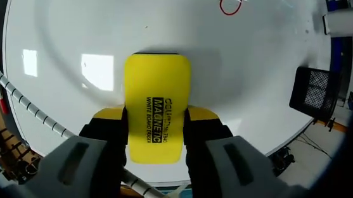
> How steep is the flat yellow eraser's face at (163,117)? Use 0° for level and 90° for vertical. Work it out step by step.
Normal (right, down, forward): x=0.14, y=0.30, z=-0.94
Up: x=0.17, y=0.38, z=-0.91
Result: 5°
